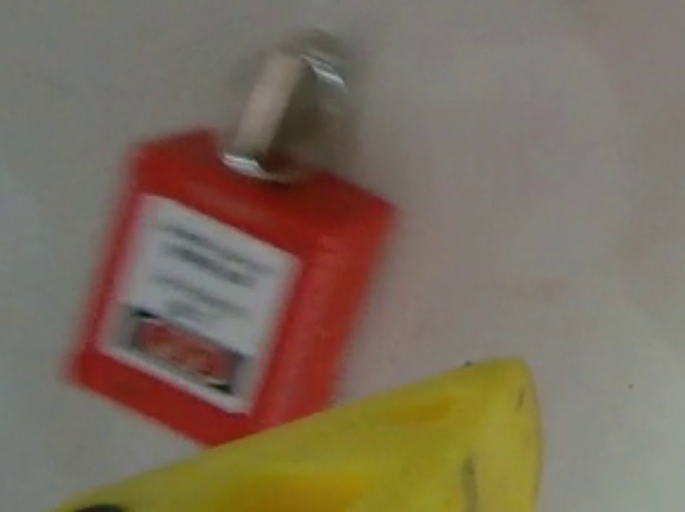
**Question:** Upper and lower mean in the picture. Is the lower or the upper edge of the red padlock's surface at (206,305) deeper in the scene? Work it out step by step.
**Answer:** Normal (right, down, forward): [-0.50, 0.29, -0.82]
Result: the lower edge

